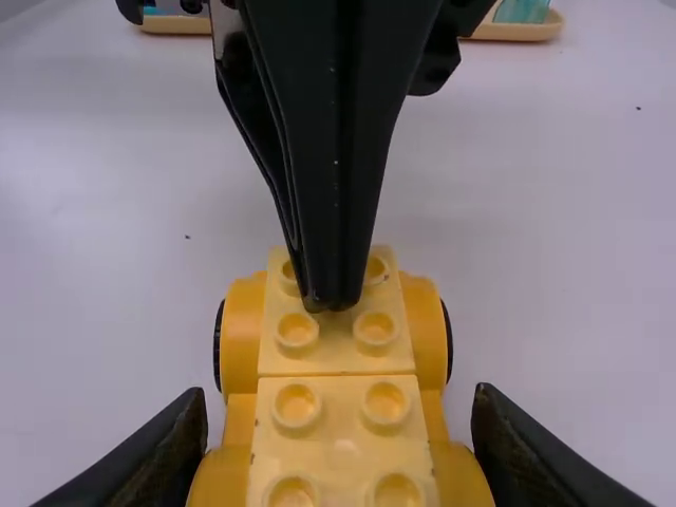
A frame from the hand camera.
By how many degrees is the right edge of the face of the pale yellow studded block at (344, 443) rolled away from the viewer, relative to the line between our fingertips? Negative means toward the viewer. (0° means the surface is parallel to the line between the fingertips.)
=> 1
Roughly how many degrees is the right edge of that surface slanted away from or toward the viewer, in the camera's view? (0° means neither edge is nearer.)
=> 1° away from the viewer
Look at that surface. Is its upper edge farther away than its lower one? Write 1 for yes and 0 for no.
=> 1
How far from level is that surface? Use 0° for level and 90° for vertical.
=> 2°
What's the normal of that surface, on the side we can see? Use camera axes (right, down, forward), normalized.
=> (0.00, -0.70, -0.72)
